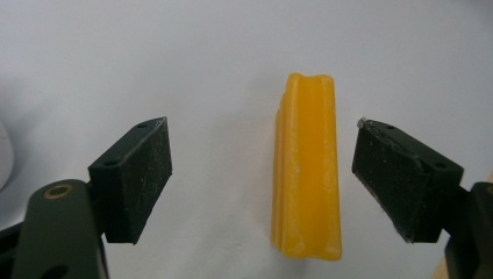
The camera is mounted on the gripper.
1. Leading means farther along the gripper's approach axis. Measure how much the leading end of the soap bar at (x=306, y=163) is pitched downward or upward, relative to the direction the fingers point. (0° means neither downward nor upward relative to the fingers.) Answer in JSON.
{"direction": "up", "degrees": 55}
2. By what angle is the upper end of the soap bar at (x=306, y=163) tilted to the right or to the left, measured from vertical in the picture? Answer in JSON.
{"direction": "right", "degrees": 1}
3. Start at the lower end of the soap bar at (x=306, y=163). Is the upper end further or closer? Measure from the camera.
further
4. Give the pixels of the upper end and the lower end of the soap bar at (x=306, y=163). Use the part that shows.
(x=308, y=73) and (x=304, y=259)
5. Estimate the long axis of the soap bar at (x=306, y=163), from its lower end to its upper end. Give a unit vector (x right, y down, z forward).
(0.10, -0.95, 0.30)
